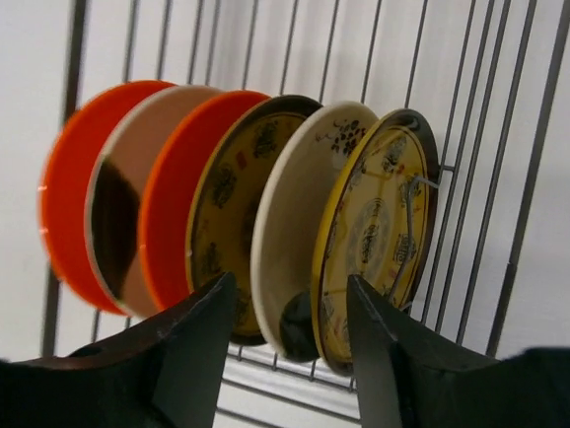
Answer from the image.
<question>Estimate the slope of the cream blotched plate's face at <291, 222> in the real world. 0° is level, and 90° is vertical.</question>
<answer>73 deg</answer>
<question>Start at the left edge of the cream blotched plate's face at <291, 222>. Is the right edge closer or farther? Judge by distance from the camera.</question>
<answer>farther</answer>
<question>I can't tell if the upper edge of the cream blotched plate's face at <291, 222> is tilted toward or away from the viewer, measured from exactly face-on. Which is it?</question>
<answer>toward</answer>
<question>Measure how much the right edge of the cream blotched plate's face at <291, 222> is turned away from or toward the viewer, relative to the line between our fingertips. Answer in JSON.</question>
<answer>{"direction": "away", "degrees": 58}</answer>
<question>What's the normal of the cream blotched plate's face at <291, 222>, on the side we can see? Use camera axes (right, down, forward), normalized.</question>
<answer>x=0.82, y=0.17, z=-0.54</answer>
